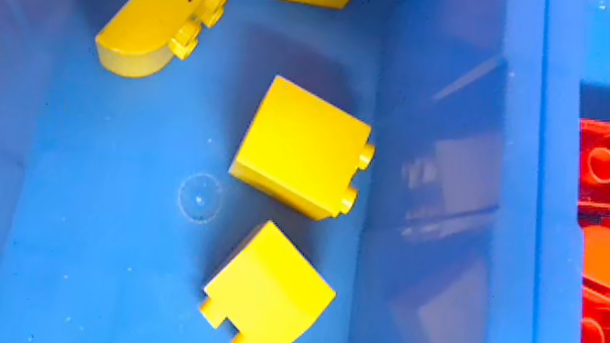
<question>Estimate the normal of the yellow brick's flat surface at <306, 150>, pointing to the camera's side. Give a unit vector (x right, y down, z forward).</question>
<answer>[0.16, -0.10, -0.98]</answer>
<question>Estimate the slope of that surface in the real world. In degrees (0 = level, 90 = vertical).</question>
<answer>2°.</answer>
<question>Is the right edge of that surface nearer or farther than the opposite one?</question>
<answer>Farther.</answer>
